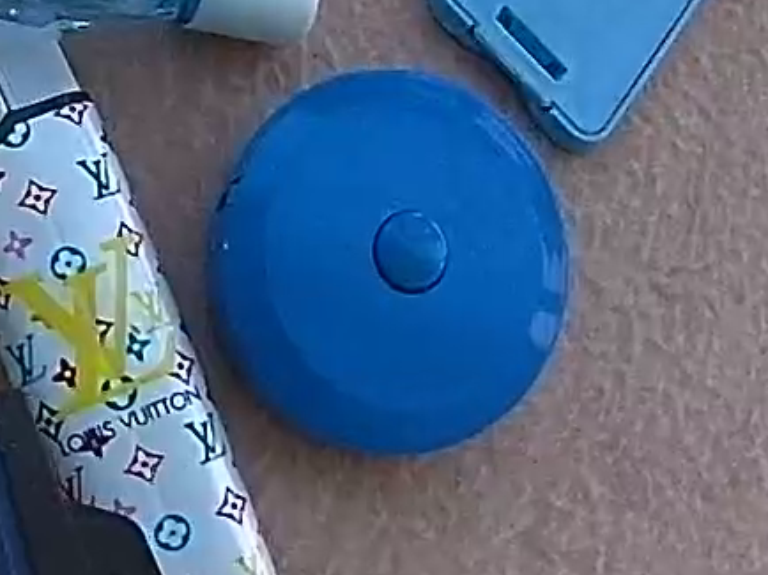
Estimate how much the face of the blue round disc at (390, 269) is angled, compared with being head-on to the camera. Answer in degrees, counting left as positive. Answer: -20
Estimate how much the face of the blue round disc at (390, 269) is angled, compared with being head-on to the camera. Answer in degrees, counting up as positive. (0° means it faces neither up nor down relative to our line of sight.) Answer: 11
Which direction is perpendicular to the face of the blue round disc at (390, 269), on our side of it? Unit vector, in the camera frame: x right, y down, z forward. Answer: [0.33, -0.16, -0.93]
